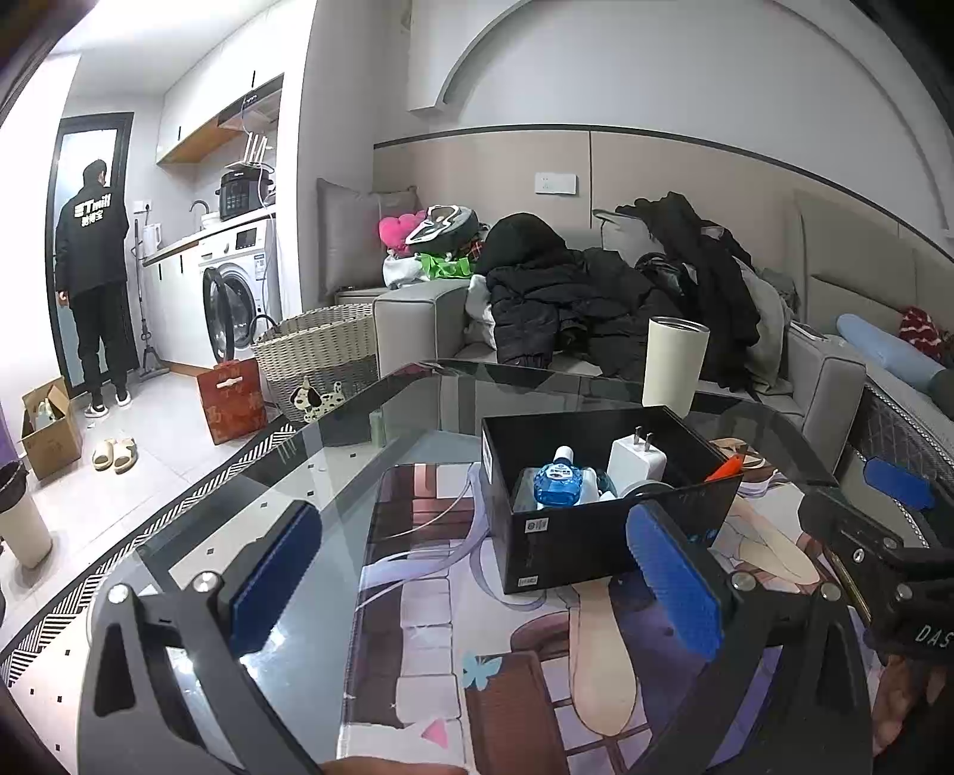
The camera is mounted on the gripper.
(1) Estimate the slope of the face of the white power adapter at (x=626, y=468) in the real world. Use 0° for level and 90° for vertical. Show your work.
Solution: Normal (right, down, forward): (-0.89, 0.13, -0.43)
Up: (-0.01, -0.94, -0.35)
Result: 88°
